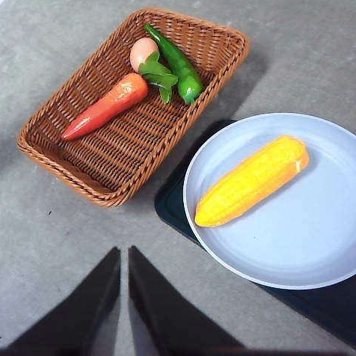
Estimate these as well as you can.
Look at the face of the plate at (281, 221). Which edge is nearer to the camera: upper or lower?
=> Lower
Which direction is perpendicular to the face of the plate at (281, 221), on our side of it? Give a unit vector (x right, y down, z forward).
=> x=-0.16, y=-0.46, z=-0.87
